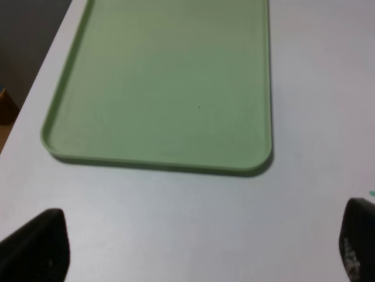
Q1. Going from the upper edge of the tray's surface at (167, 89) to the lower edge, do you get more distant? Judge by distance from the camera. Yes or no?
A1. no

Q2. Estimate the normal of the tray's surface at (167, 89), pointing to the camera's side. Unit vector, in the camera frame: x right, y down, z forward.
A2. x=0.00, y=-0.54, z=-0.84

